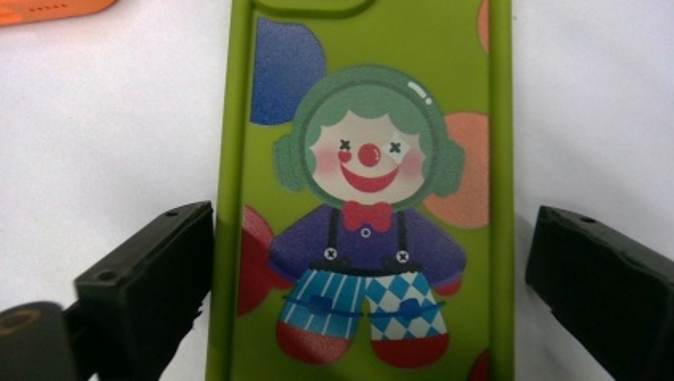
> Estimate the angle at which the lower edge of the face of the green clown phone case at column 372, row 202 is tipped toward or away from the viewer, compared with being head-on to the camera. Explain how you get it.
Normal (right, down, forward): (-0.03, -0.09, -1.00)
Result: 3° toward
